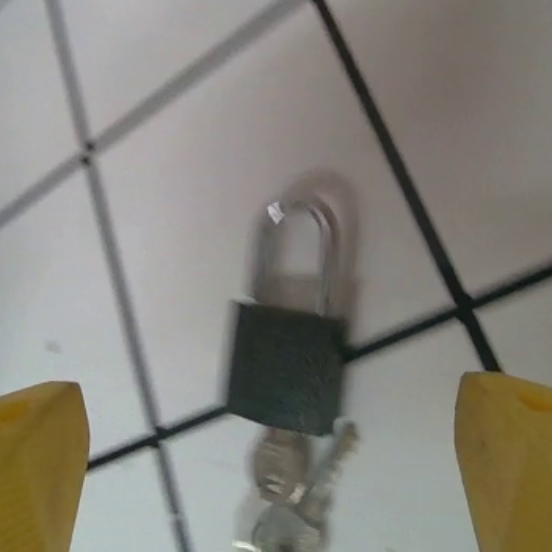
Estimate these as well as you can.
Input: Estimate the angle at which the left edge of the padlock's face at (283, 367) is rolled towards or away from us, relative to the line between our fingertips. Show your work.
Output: Normal (right, down, forward): x=-0.50, y=-0.03, z=-0.87
Line between the fingertips: x=1.00, y=-0.02, z=0.02
Result: away by 31 degrees
